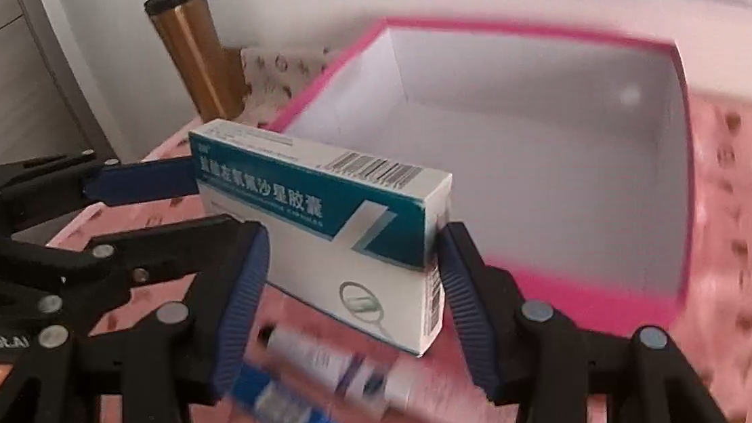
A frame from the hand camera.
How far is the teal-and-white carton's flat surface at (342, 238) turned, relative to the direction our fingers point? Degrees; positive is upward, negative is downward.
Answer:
-6
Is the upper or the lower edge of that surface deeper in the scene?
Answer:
lower
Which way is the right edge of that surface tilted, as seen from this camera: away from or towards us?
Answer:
towards
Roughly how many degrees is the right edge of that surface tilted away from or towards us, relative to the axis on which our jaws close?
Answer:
towards by 35 degrees
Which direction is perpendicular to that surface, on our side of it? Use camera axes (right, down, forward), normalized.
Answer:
(-0.53, 0.44, -0.73)
